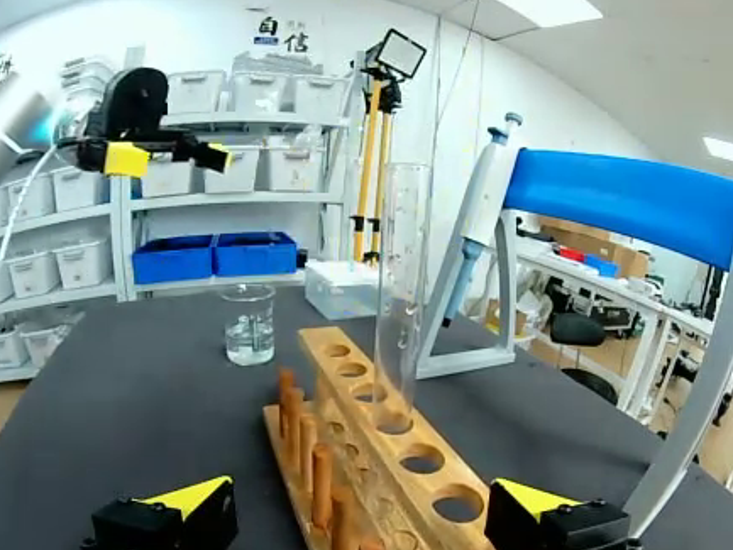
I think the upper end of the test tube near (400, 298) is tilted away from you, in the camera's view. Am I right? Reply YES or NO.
NO

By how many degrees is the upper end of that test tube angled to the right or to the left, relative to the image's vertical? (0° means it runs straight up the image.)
3 degrees to the right.

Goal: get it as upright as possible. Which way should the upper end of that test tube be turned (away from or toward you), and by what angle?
Turn it 1 degree away from me.

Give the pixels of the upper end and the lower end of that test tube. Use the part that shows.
(407, 163) and (390, 432)

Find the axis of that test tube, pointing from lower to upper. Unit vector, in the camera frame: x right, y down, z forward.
x=0.03, y=-0.97, z=-0.23

